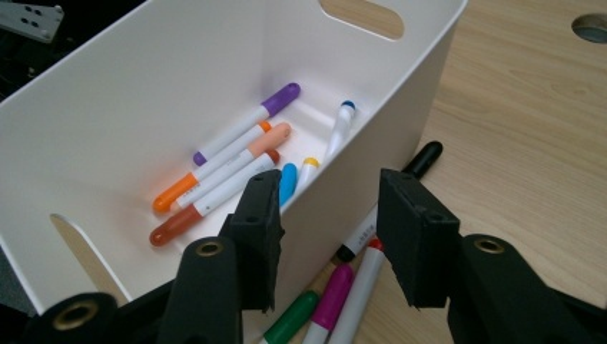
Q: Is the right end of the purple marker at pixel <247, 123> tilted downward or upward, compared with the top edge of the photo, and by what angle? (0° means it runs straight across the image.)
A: upward by 35 degrees
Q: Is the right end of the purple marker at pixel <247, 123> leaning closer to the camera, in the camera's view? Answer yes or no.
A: no
